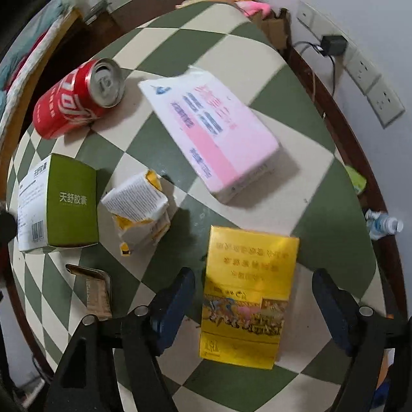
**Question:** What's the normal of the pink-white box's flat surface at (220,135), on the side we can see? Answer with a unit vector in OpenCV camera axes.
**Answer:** [-0.24, -0.09, -0.97]

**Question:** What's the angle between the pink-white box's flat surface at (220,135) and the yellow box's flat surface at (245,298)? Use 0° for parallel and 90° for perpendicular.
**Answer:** 3 deg

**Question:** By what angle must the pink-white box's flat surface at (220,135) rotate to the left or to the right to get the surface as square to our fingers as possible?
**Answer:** turn it 1 deg right

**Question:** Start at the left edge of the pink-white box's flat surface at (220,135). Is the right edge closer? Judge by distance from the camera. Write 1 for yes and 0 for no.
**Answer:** 1

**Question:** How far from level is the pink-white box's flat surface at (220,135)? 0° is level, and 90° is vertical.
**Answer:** 1 deg

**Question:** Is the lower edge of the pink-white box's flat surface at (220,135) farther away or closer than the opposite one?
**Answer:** closer

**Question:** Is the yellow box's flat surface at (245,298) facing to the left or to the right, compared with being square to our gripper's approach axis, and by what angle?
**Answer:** 4 deg left

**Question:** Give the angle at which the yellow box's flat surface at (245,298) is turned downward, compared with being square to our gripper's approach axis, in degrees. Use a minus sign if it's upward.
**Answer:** -19

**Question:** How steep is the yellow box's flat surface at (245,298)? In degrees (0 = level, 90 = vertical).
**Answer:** 2 deg

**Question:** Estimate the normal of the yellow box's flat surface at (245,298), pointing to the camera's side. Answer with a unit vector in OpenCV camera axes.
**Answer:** [-0.29, -0.13, -0.95]

